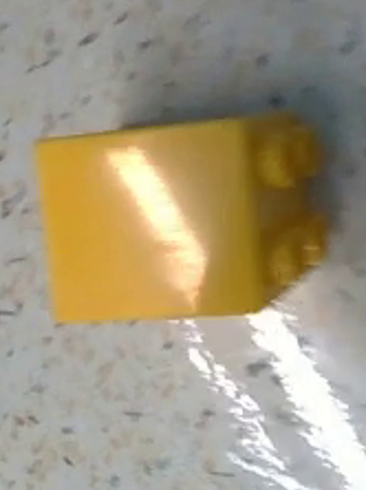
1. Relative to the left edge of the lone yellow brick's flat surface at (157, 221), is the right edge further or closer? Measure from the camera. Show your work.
Normal (right, down, forward): x=-0.40, y=0.19, z=-0.90
Result: closer
